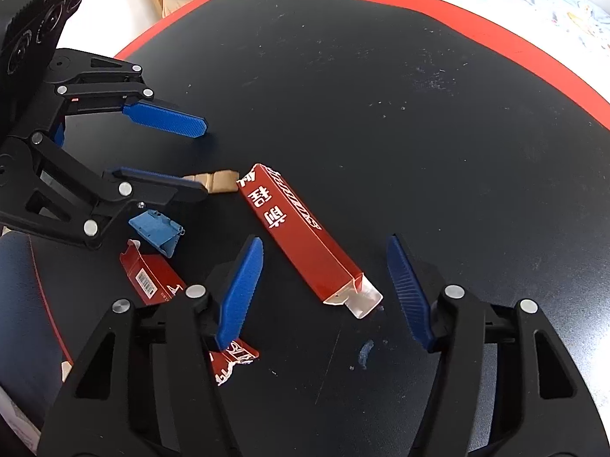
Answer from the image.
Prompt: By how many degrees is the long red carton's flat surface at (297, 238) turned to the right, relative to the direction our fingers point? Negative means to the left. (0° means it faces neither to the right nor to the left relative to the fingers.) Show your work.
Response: Normal (right, down, forward): [-0.17, -0.28, -0.94]
Fingers: [0.06, -0.45, 0.89]
Result: -9

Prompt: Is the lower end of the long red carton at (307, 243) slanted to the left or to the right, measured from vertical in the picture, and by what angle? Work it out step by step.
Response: Ends: lower (367, 314); upper (249, 169)
Result: to the right by 39 degrees

